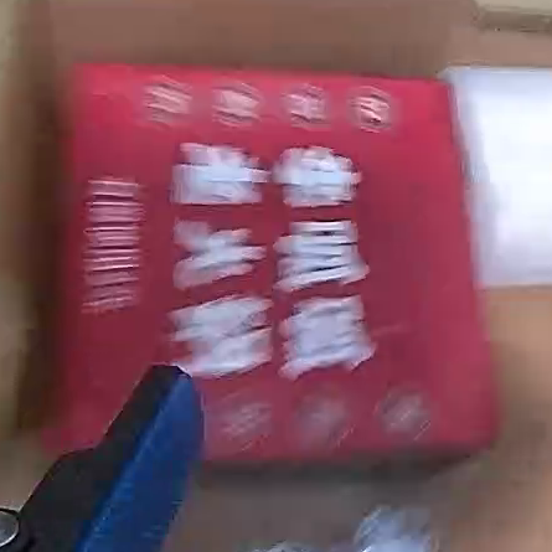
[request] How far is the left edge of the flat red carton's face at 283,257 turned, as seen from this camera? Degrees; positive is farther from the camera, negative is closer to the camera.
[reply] -7
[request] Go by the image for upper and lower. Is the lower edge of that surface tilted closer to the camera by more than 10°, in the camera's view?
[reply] yes
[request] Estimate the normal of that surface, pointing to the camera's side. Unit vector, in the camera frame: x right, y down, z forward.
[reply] x=0.11, y=-0.32, z=-0.94
